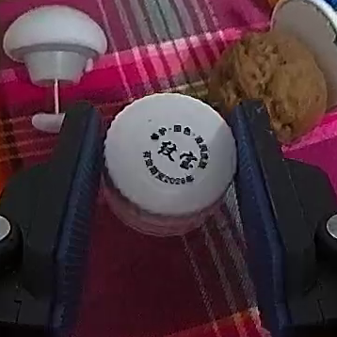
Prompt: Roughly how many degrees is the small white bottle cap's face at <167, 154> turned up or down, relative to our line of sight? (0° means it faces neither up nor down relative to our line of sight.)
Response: 14 degrees up

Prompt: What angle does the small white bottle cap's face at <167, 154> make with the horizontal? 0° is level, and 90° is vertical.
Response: 10 degrees

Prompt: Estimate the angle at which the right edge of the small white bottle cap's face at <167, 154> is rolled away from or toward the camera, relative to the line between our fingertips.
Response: 5 degrees away from the camera

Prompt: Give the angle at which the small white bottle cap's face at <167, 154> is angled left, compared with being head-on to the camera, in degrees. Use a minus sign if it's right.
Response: -6

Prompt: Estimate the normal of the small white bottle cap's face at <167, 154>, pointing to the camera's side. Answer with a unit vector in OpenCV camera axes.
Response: [0.10, -0.21, -0.97]

